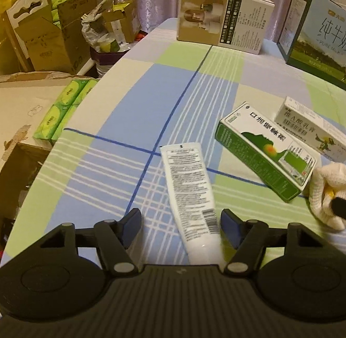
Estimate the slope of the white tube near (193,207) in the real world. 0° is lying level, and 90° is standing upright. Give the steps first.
Ends: lower (208,273); upper (178,142)
Axis, upper to lower (right, down, forward): x=0.17, y=0.87, z=-0.47
Up: x=0.03, y=-0.47, z=-0.88
Result: 1°
